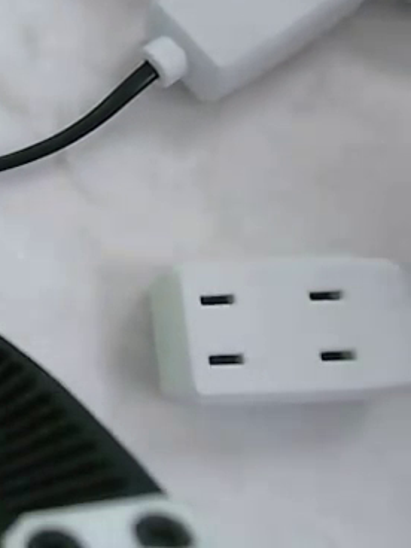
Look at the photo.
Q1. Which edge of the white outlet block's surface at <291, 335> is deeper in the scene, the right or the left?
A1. Right

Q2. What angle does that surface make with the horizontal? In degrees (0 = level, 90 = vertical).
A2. 3 degrees

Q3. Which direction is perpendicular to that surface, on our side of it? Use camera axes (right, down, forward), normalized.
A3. [0.22, -0.21, -0.95]

